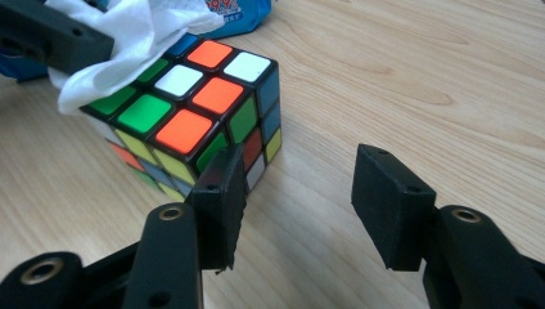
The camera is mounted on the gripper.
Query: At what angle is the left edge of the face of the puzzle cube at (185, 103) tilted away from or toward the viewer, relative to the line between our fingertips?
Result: away from the viewer by 6°
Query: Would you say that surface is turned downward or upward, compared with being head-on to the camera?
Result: upward
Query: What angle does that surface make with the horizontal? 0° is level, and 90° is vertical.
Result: 4°
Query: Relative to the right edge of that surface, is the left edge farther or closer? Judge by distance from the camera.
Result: farther
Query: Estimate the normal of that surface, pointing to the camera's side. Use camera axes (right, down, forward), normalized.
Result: [-0.09, -0.51, -0.86]
